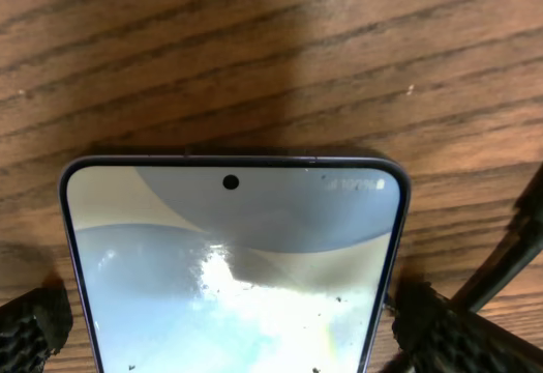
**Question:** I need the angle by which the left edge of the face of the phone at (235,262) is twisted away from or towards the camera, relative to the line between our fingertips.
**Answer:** away by 1 degree

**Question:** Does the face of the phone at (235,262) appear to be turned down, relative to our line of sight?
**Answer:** yes

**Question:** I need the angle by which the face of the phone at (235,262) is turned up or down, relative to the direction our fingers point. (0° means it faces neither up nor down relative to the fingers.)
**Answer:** up by 2 degrees

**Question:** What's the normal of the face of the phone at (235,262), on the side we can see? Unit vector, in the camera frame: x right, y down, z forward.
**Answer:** [0.12, 0.41, -0.90]

